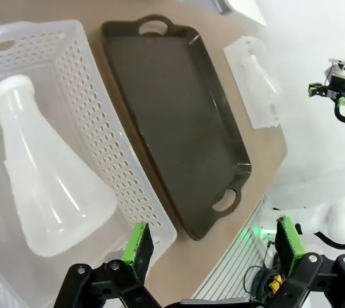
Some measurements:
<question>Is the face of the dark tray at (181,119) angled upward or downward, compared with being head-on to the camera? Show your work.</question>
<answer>Normal (right, down, forward): [0.70, -0.21, -0.69]
Result: up</answer>
